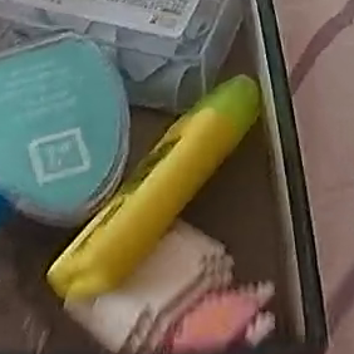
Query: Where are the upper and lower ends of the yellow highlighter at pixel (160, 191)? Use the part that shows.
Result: (252, 76) and (63, 302)
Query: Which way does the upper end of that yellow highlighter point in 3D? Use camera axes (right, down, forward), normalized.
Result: (0.48, -0.60, 0.64)
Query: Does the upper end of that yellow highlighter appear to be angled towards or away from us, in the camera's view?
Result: Away from us.
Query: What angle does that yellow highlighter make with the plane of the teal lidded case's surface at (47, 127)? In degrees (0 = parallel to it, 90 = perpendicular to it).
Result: 14°.
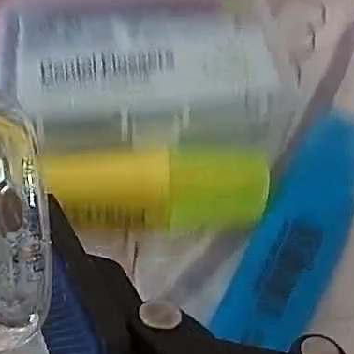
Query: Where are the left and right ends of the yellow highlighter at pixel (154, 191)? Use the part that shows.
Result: (38, 186) and (268, 194)
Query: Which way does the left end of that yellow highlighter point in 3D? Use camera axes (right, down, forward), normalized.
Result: (-0.99, -0.05, -0.13)
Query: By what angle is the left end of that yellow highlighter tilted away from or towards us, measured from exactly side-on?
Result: 6° towards us.
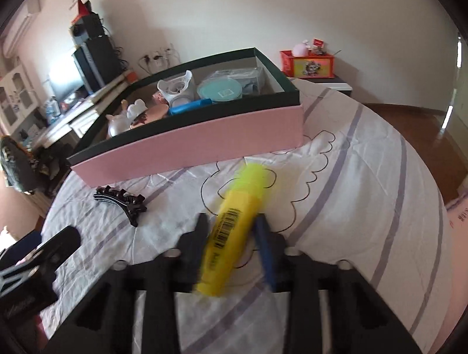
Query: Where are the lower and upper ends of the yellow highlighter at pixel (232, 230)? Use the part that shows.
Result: (204, 294) and (258, 164)
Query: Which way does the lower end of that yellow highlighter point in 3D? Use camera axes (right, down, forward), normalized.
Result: (-0.36, 0.83, -0.42)
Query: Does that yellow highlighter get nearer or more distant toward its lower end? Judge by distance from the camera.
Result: Nearer.
